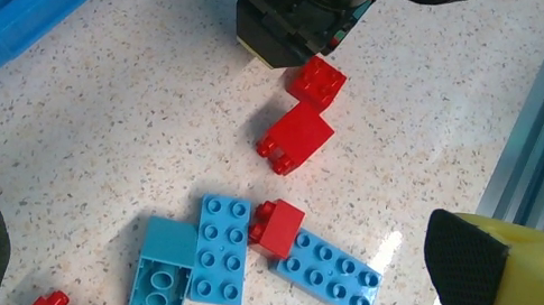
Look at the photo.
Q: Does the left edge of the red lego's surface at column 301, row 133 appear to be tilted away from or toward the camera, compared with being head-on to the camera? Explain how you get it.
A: Normal (right, down, forward): (0.26, -0.24, -0.94)
Result: Toward.
